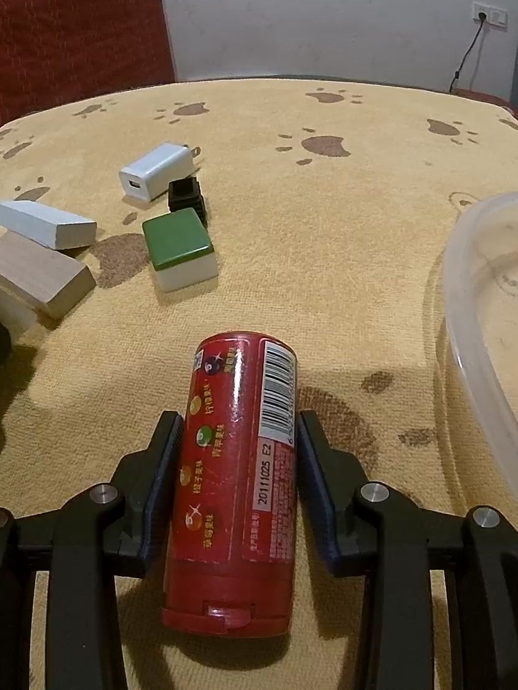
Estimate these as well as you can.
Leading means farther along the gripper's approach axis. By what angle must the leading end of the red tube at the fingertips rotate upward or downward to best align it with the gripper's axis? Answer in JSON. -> {"turn": "down", "degrees": 39}
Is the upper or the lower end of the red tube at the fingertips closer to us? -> the lower end
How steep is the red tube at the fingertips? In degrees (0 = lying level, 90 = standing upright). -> 2 deg
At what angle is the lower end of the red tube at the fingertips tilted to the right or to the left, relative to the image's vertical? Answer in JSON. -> {"direction": "left", "degrees": 6}
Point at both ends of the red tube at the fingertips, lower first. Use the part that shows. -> [219, 635] and [251, 332]
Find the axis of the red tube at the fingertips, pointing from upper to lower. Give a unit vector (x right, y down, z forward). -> [-0.07, 0.83, -0.55]
